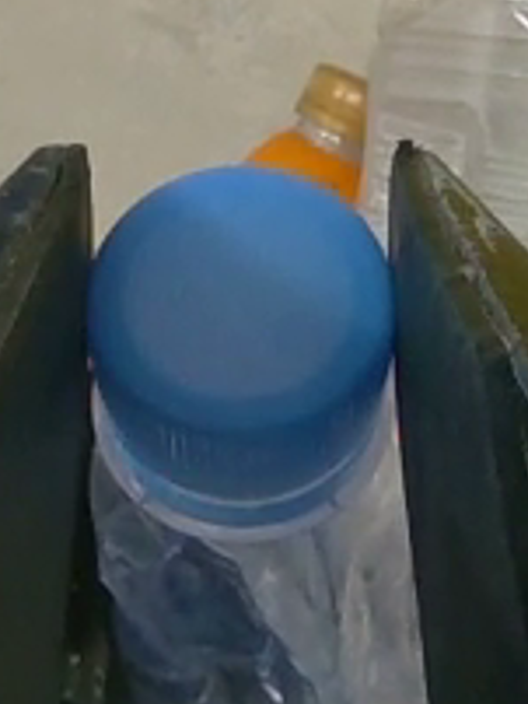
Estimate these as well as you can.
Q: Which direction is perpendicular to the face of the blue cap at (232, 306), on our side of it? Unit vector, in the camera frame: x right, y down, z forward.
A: (0.07, -0.31, -0.95)
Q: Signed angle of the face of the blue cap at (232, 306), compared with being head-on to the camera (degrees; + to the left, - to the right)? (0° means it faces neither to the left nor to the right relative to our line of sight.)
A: -3
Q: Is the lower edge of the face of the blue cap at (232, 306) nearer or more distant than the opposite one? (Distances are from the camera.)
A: nearer
